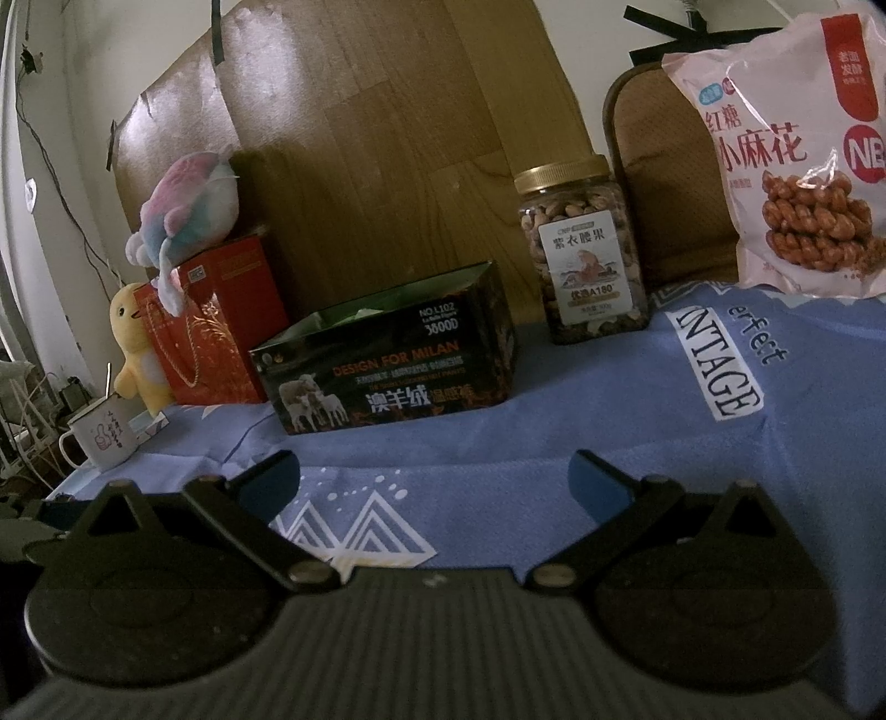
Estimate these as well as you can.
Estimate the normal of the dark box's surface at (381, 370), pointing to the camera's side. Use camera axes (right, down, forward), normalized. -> (-0.24, 0.38, -0.89)
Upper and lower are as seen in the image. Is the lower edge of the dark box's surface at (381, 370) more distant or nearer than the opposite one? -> more distant
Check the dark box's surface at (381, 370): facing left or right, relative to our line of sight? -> left
